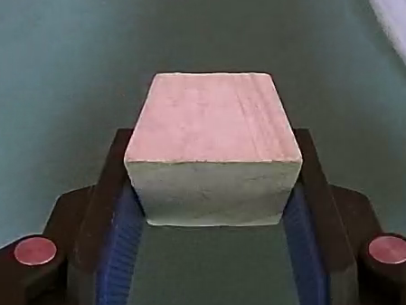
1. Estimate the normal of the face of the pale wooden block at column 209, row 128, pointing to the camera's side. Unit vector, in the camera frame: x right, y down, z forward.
(0.00, -0.83, -0.55)
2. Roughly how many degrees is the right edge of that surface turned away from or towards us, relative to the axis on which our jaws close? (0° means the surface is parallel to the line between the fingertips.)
0 deg.
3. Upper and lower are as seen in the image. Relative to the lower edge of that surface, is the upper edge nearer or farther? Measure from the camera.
Farther.
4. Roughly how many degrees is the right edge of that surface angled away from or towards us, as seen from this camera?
0 deg.
